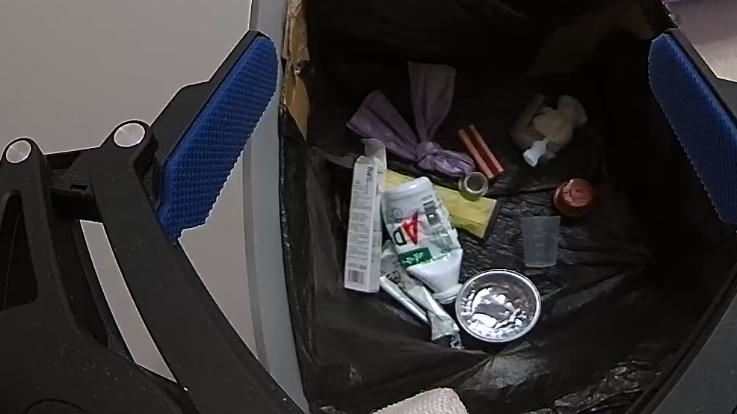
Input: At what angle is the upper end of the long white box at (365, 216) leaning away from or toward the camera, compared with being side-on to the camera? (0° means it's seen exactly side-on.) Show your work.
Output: Ends: upper (371, 139); lower (361, 292)
Axis, lower to upper (right, down, forward): x=0.09, y=-1.00, z=0.02
Result: 0 degrees
